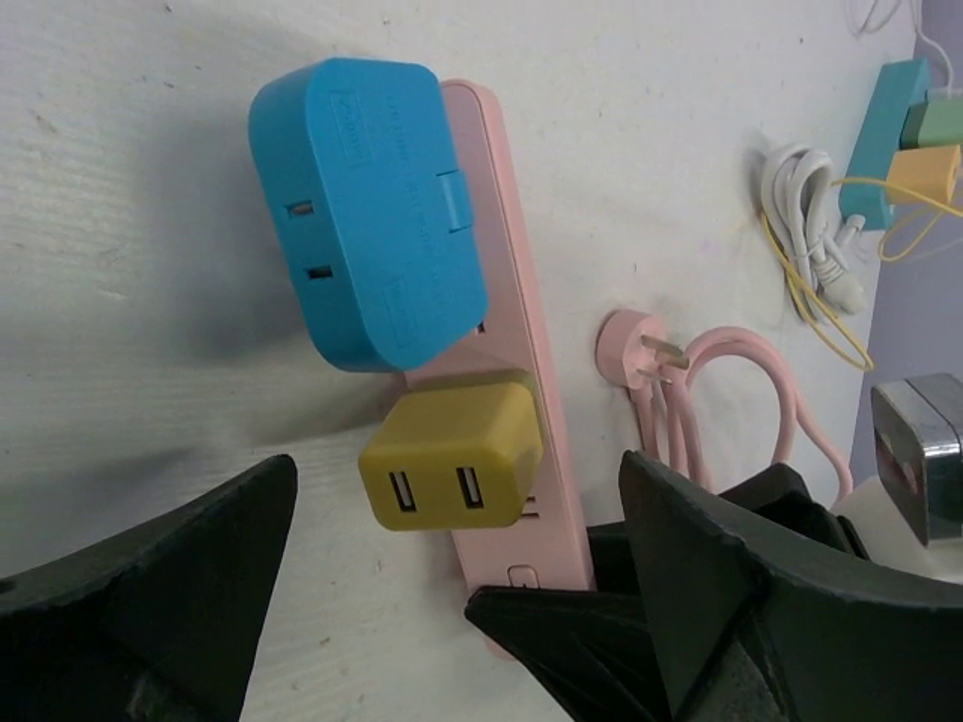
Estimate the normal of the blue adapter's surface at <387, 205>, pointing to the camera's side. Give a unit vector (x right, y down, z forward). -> [0.79, 0.01, -0.61]
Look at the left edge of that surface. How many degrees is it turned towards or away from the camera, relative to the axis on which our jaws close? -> 53 degrees towards the camera.
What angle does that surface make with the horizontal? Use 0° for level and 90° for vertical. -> 11 degrees.
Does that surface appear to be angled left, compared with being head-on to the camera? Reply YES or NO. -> NO
